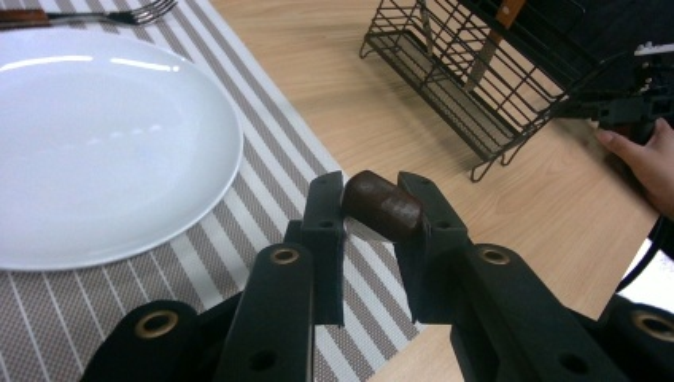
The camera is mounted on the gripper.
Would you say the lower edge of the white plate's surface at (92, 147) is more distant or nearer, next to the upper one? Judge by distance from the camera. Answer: nearer
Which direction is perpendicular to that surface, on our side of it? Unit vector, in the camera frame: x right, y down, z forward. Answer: x=0.33, y=-0.54, z=-0.77
